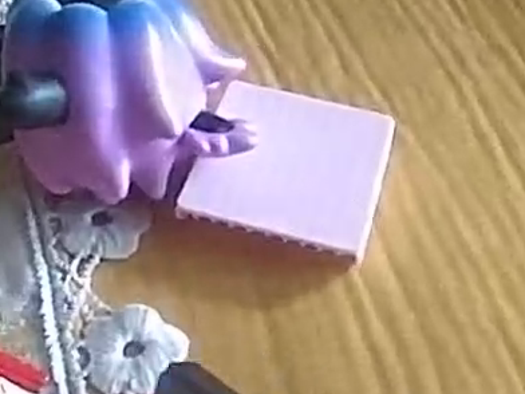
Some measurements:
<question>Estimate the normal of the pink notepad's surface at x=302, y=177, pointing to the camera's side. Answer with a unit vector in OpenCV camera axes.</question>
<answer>(0.08, -0.62, -0.78)</answer>
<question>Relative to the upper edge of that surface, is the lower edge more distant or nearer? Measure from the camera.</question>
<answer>Nearer.</answer>
